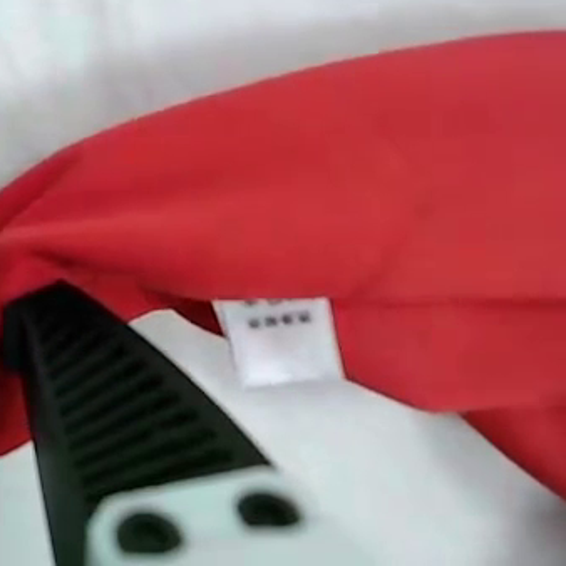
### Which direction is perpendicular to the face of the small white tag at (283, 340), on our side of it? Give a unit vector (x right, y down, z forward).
[0.28, 0.44, -0.86]

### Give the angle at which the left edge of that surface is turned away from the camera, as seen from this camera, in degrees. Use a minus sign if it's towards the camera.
-18

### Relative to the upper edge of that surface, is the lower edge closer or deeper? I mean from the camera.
deeper

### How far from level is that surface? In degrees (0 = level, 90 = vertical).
4 deg

